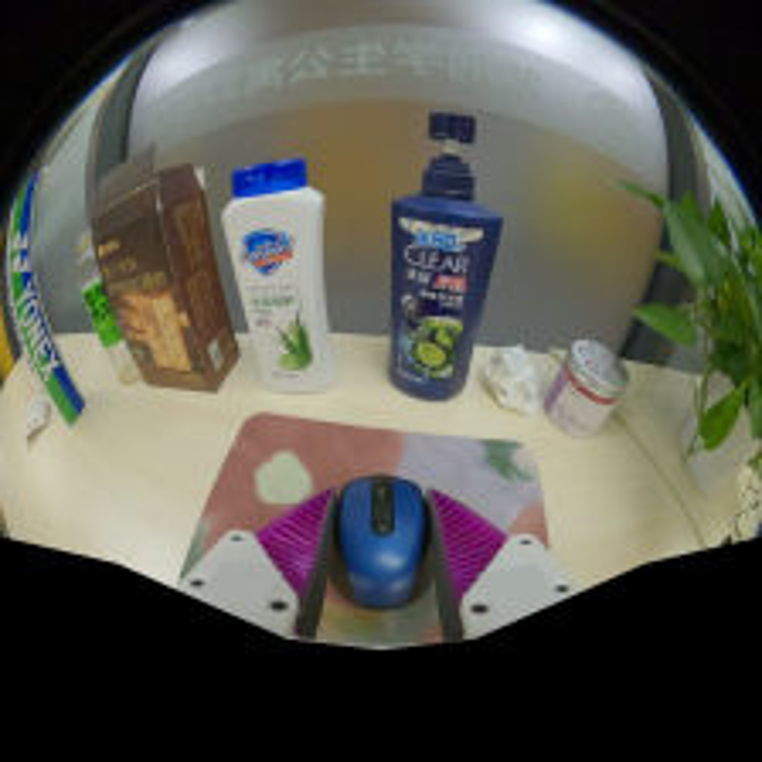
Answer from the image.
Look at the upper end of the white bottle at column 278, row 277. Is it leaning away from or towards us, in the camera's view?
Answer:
towards us
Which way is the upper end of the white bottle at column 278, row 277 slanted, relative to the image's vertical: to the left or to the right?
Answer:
to the left
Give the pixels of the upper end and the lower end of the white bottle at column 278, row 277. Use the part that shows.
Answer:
column 264, row 163 and column 303, row 393
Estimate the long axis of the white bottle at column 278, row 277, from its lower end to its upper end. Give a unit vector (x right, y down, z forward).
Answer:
x=-0.01, y=-0.75, z=-0.66
